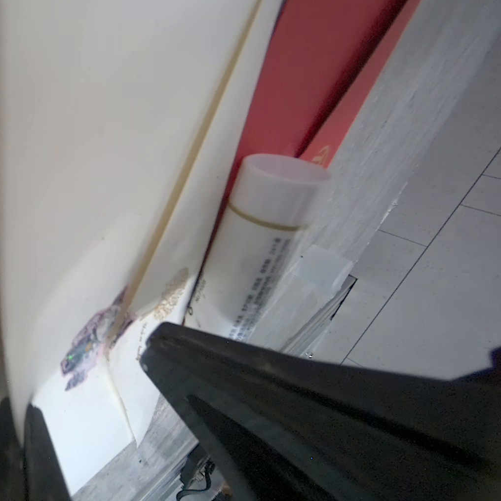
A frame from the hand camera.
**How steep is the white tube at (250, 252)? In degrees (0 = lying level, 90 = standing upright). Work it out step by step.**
Ends: lower (209, 338); upper (294, 158)
Axis, upper to lower (right, down, forward): x=-0.34, y=0.80, z=0.49
Up: x=0.85, y=0.47, z=-0.25
Result: 2°

